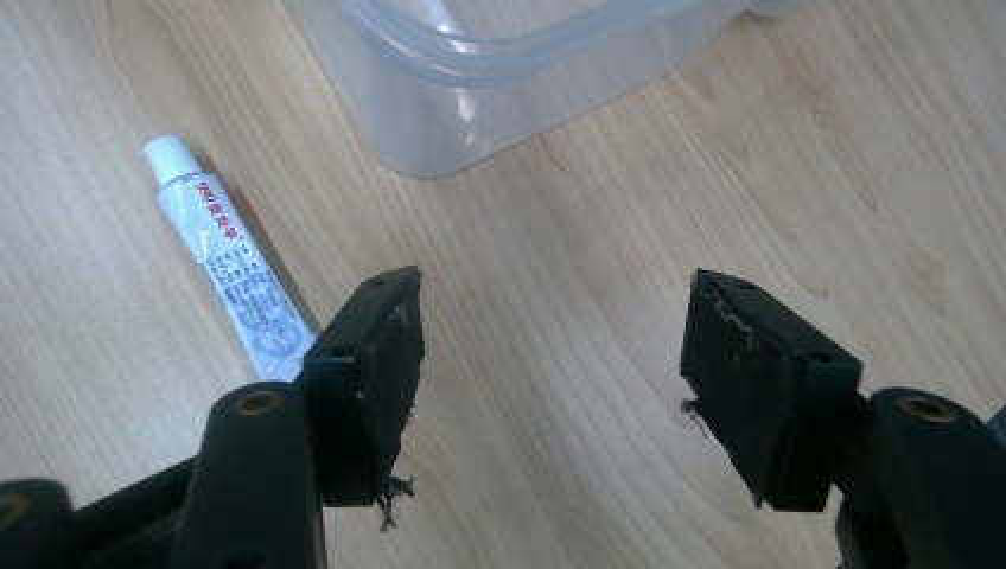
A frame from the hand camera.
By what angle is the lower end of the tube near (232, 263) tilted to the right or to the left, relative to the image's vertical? right by 32 deg
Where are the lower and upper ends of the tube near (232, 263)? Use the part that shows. (301, 373) and (155, 138)
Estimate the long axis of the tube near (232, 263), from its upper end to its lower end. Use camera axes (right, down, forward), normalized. (0.49, 0.87, 0.10)
